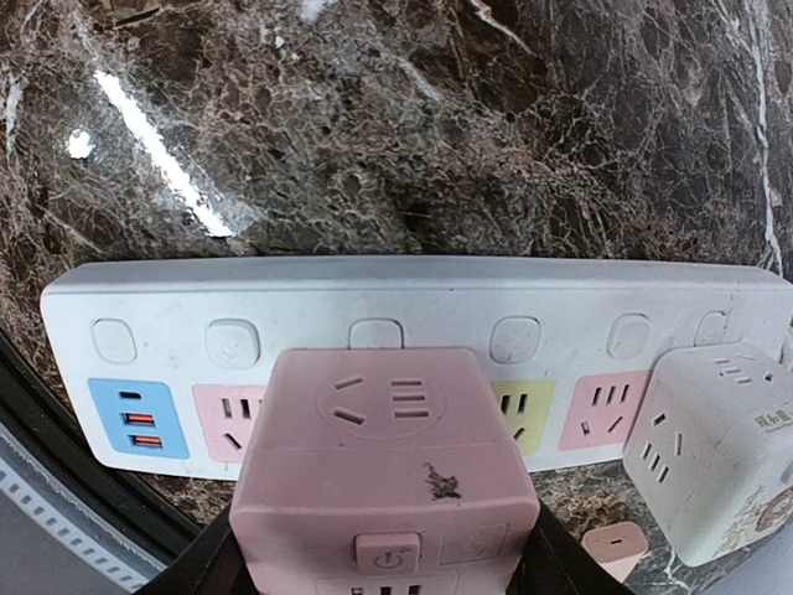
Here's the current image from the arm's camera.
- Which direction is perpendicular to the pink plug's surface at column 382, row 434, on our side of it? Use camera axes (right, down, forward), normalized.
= x=0.02, y=-0.92, z=-0.40
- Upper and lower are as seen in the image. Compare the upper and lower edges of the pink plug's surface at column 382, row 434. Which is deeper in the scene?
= Upper
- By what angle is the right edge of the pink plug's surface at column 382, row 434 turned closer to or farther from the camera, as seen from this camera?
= 0°
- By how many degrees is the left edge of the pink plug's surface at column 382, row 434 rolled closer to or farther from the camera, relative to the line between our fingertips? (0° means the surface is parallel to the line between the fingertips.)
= 1° closer
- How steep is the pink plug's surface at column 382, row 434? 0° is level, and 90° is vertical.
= 88°
